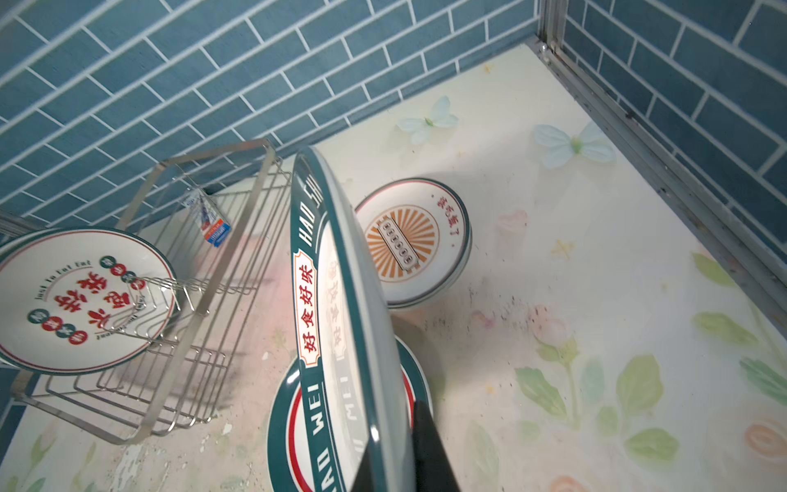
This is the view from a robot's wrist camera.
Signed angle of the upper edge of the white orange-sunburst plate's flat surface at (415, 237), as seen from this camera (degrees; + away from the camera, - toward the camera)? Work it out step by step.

Normal (right, down, forward): (-0.36, -0.47, -0.80)
Result: 32

